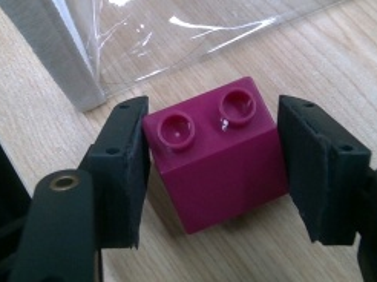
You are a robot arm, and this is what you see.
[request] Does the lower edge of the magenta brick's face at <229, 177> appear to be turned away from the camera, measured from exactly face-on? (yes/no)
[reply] Yes
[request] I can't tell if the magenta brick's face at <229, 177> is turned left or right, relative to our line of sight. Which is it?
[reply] Right
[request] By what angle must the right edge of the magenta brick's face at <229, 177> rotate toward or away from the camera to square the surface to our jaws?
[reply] Turn it 12° toward the camera
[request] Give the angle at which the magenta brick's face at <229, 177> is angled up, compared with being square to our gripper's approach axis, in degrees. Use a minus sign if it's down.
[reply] 3
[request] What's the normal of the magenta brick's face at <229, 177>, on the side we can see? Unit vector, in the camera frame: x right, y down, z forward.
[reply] [0.22, 0.37, -0.90]
